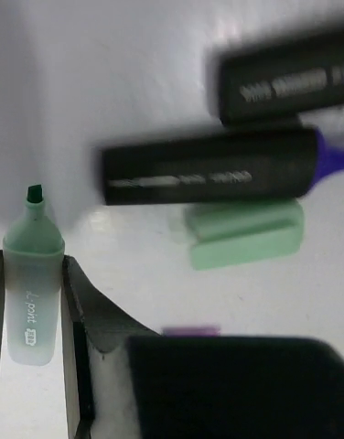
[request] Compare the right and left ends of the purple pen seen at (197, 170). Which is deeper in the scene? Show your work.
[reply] Ends: right (318, 164); left (99, 176)
Axis, left to right (right, down, forward): (0.99, -0.03, 0.11)
Result: The right end
